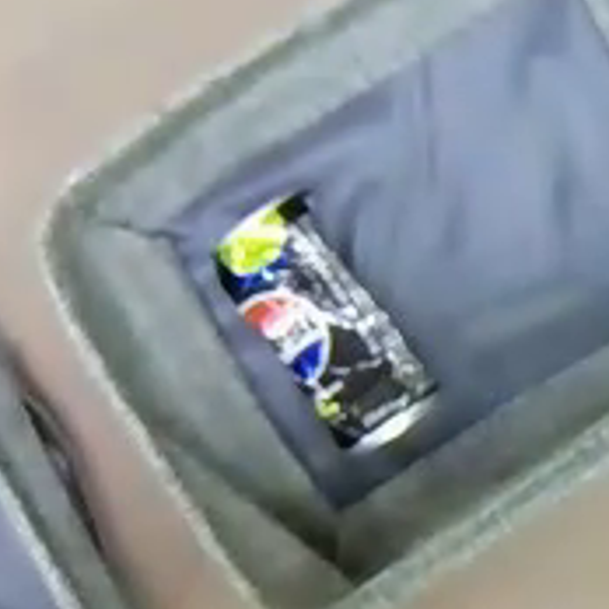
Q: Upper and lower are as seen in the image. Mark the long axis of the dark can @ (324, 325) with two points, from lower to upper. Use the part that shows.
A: (407, 430) and (243, 219)
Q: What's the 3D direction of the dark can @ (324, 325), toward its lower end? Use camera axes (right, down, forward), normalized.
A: (0.63, 0.77, 0.05)
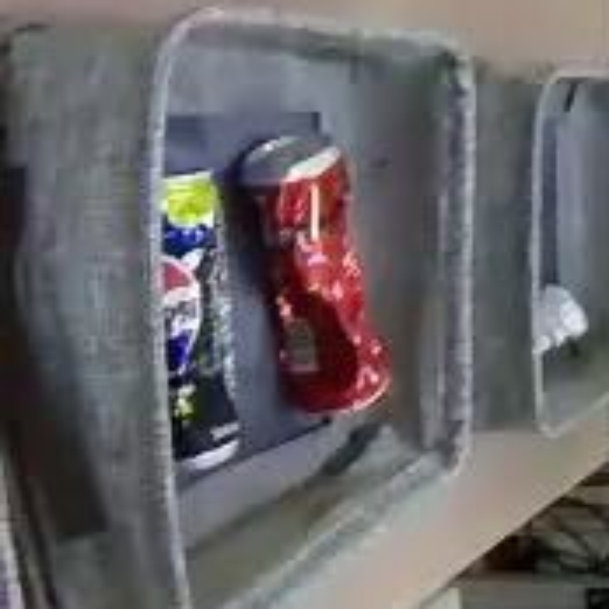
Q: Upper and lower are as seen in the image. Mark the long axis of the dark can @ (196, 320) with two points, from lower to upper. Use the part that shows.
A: (211, 466) and (190, 174)
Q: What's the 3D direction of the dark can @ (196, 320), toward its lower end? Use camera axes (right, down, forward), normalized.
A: (0.05, 0.97, 0.22)
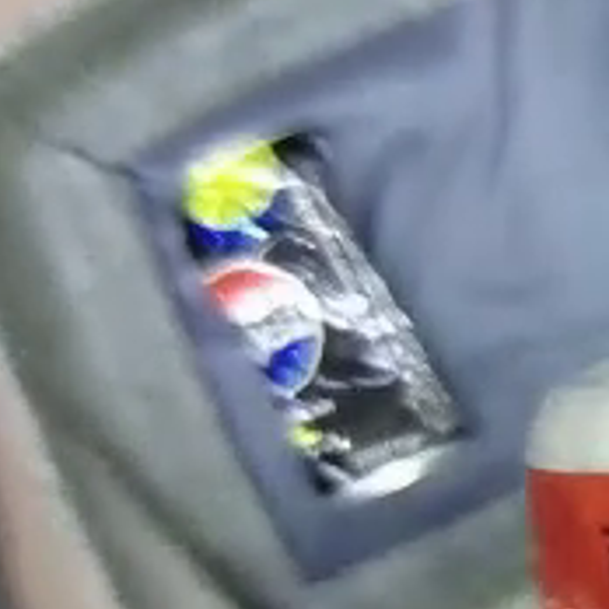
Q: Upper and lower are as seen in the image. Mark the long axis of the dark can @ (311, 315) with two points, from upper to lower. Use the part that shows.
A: (215, 146) and (413, 482)
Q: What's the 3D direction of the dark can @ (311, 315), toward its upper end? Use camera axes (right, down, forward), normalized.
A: (-0.52, -0.85, 0.03)
